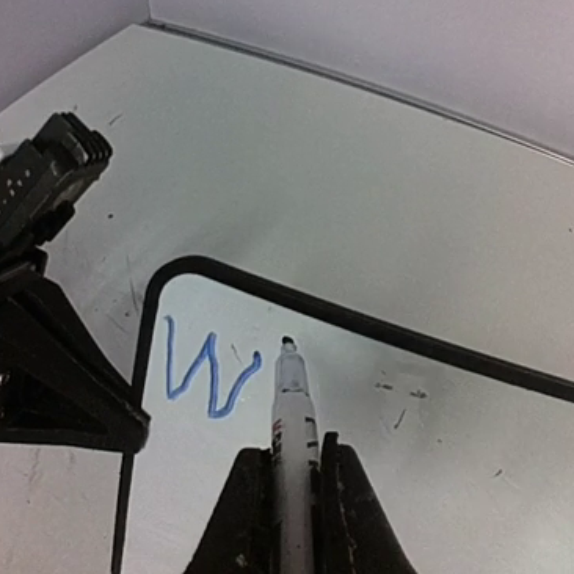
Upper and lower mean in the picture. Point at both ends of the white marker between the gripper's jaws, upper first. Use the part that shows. column 292, row 337 and column 295, row 573
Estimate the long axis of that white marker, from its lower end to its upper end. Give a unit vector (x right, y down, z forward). [0.00, -0.31, 0.95]
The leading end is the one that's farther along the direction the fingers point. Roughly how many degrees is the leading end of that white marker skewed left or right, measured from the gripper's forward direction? 0 degrees.
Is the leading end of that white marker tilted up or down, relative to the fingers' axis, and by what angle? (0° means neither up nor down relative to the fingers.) Down by 18 degrees.
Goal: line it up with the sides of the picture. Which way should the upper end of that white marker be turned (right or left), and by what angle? Turn it right by 1 degree.
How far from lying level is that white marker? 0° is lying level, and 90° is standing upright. 36 degrees.
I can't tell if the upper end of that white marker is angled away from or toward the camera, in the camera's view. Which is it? Away.
